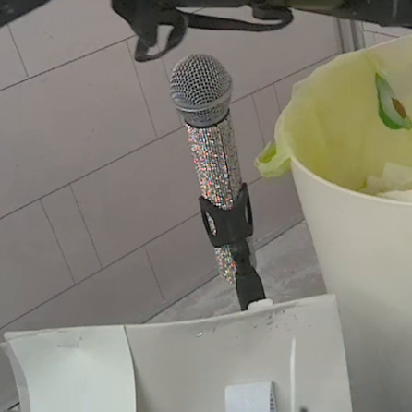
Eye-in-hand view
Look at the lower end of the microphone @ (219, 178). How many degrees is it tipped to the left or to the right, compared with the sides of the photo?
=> 12° to the right
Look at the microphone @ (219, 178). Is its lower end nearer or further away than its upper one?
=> Further away
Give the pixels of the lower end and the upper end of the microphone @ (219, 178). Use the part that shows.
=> (246, 307) and (192, 54)
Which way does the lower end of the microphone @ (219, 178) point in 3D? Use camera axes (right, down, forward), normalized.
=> (0.20, 0.75, 0.63)
